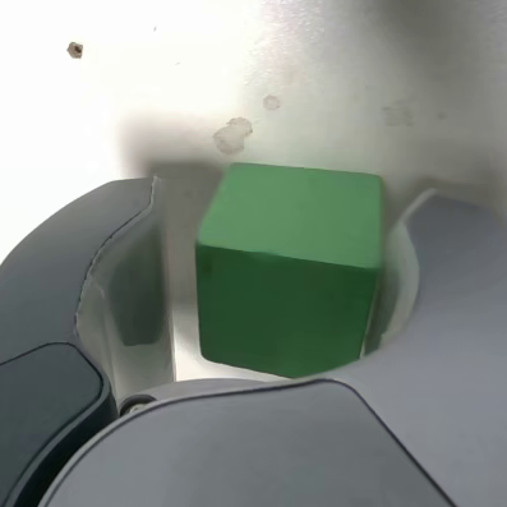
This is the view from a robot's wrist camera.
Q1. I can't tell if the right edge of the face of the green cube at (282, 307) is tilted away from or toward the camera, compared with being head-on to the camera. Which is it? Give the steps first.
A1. Normal (right, down, forward): [-0.21, 0.56, -0.80]
Result: Toward

